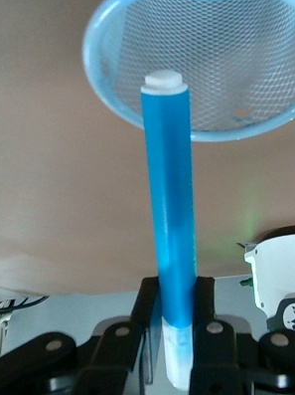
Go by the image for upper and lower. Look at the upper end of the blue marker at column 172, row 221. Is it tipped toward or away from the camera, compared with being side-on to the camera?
toward
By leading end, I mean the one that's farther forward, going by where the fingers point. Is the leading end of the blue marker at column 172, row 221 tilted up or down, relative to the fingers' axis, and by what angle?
72 degrees down
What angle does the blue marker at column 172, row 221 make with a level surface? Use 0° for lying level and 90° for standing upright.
36 degrees
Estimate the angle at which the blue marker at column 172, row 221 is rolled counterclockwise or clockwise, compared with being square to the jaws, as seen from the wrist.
0 degrees
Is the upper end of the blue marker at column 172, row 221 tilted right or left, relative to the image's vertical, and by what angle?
3 degrees left
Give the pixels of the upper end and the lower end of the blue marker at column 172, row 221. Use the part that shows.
column 164, row 71 and column 181, row 389
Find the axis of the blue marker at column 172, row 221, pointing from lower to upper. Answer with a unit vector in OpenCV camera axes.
x=-0.08, y=-0.86, z=-0.50
